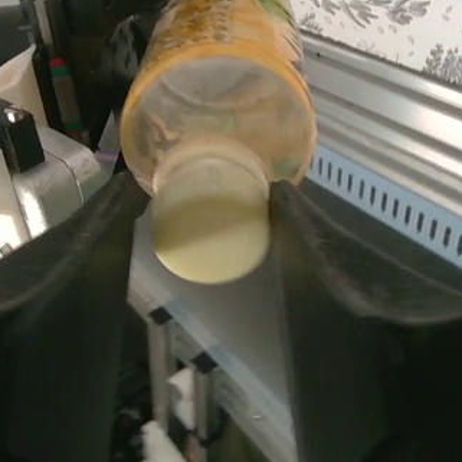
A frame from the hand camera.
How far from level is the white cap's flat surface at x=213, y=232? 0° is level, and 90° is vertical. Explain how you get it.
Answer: Normal (right, down, forward): (0.07, 0.50, -0.87)
Up: (-0.77, 0.41, -0.50)
Result: 54 degrees
